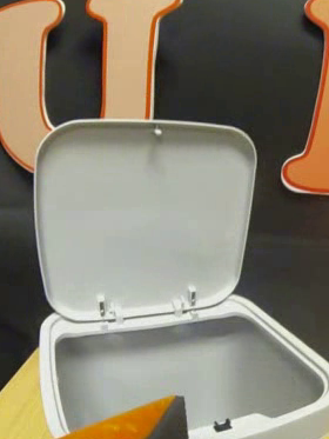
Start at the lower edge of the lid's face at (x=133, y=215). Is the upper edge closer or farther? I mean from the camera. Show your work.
Normal (right, down, forward): [0.30, 0.32, -0.90]
Result: Closer.
